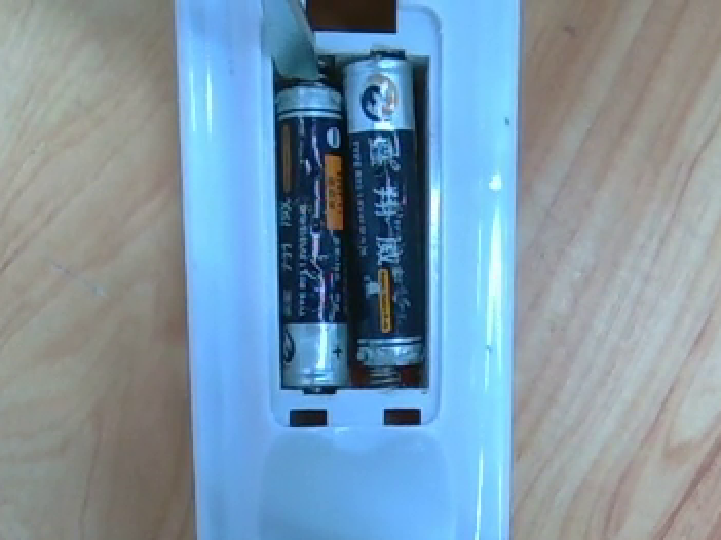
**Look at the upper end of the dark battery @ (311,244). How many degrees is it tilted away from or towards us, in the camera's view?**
4 deg away from us

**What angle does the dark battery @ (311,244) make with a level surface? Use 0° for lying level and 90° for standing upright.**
2 deg

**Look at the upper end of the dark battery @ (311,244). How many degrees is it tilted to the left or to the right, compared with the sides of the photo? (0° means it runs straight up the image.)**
0 deg

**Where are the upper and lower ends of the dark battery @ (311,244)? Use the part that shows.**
(310,85) and (312,391)

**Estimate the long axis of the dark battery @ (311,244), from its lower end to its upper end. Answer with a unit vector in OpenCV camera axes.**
(0.00, -1.00, 0.05)

